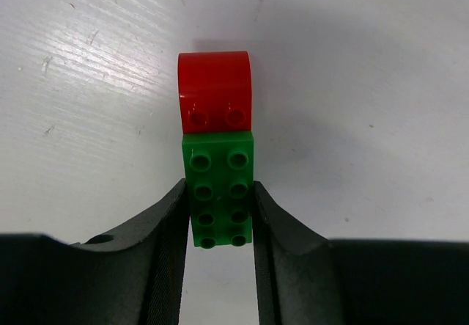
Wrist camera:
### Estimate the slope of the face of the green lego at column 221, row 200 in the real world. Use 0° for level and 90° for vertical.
2°

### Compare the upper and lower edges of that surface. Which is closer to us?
the upper edge

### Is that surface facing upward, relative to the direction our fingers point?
yep

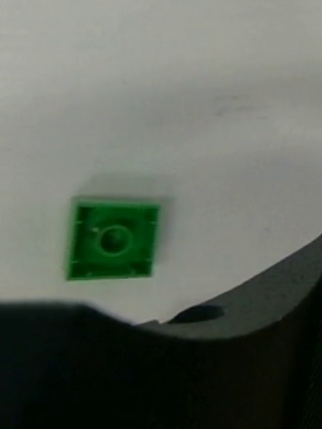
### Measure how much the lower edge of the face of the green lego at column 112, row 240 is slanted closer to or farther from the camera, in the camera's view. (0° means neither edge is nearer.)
8° farther from the camera

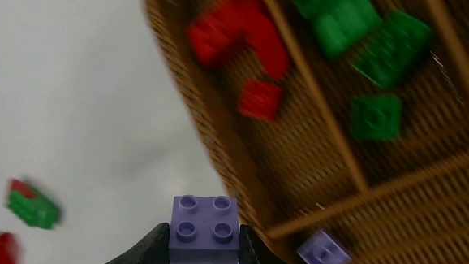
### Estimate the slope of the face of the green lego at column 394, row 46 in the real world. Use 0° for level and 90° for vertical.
8°

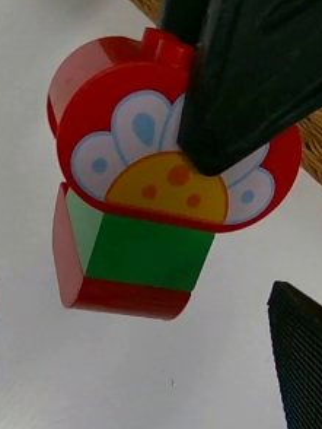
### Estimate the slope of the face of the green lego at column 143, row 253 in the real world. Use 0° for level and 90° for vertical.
41°

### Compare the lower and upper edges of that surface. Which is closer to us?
the upper edge

